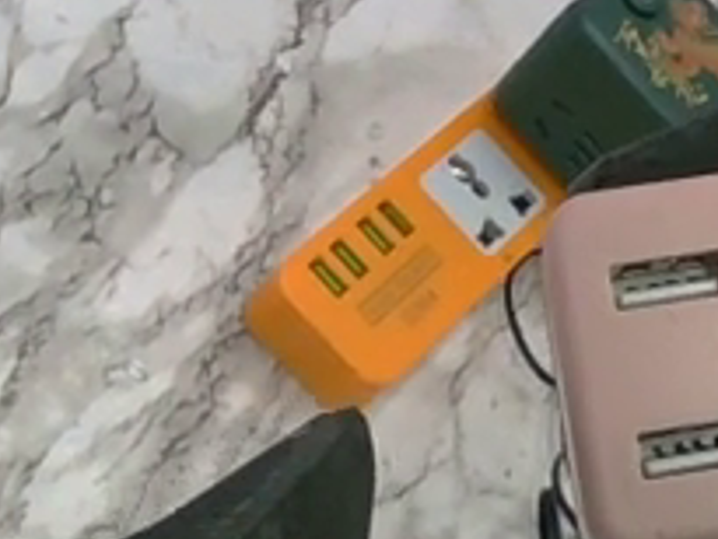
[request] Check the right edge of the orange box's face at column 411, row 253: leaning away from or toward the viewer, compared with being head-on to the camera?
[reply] Away
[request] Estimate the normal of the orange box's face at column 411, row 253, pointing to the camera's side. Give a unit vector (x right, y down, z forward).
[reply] x=0.36, y=-0.37, z=-0.86
